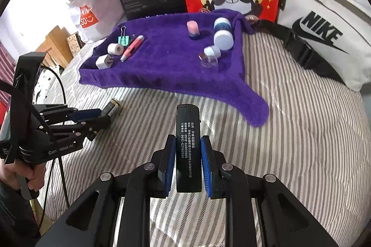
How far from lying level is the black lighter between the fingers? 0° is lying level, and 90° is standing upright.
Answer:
5°
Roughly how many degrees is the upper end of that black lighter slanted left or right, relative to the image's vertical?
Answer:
1° left
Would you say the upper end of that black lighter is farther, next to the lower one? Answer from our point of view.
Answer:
yes
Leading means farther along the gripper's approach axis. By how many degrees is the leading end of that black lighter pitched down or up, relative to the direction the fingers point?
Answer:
47° up
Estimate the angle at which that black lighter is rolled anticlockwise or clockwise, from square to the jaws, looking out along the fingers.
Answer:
1° anticlockwise
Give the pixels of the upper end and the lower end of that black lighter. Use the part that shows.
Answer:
(188, 103) and (188, 193)
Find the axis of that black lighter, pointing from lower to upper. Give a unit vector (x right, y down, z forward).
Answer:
x=0.00, y=-0.94, z=0.34
